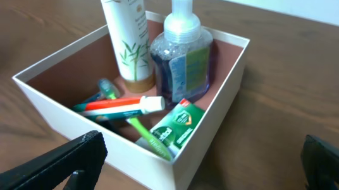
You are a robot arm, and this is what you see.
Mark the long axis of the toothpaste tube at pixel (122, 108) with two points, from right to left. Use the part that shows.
(164, 103) and (73, 114)
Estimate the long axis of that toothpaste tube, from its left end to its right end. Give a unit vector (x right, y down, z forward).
x=0.95, y=-0.11, z=-0.29
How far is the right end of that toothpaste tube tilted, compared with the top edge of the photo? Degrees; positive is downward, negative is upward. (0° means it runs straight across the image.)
-7
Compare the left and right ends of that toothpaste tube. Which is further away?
The left end
